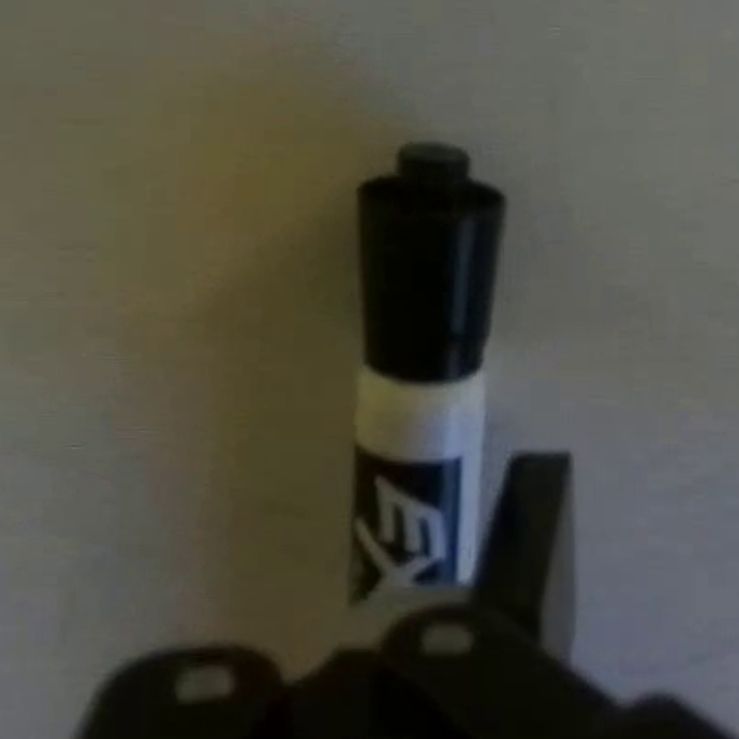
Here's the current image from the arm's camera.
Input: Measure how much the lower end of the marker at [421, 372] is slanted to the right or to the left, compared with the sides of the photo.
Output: 3 degrees to the left.
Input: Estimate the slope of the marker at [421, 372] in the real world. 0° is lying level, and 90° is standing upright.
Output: 0 degrees.
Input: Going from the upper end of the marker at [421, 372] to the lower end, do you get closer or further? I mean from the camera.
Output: Further.
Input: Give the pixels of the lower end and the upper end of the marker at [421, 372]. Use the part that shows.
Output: [408, 605] and [432, 142]
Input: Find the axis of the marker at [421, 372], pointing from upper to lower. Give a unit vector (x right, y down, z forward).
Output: x=-0.03, y=0.91, z=0.41
